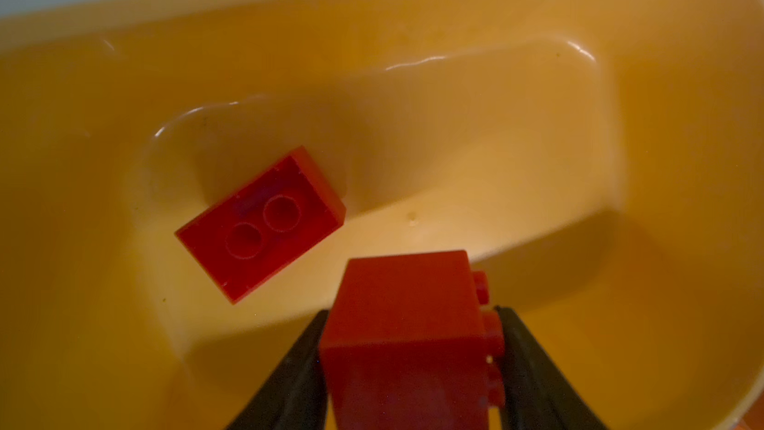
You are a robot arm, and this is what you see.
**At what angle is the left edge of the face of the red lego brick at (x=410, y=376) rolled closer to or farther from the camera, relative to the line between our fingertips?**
closer by 2 deg

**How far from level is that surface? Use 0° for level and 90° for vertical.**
9 deg

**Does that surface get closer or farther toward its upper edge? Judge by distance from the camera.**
closer

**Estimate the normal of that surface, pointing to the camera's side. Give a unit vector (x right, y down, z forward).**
[-0.07, 0.39, -0.92]

